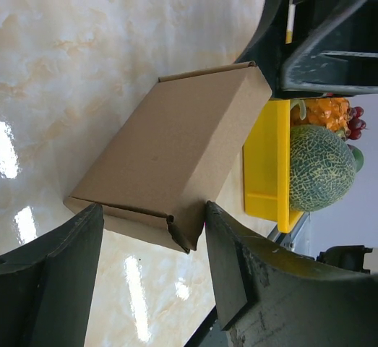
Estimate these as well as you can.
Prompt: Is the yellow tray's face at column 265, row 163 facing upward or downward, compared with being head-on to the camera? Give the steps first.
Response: Normal (right, down, forward): (-0.71, 0.19, -0.68)
Result: down

